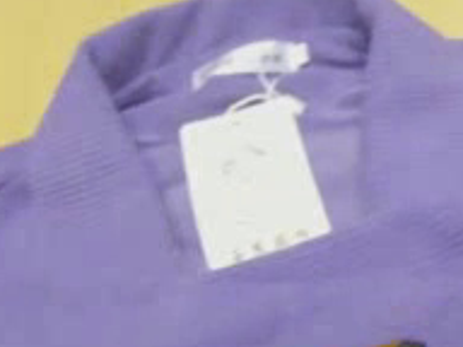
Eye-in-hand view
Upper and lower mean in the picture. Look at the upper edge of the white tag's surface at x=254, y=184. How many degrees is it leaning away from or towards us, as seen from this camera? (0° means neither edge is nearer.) 36° away
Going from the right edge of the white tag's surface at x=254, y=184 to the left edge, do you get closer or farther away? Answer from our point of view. farther away
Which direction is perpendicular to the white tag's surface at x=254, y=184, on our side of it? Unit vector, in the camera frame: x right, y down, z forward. x=-0.20, y=-0.59, z=-0.78
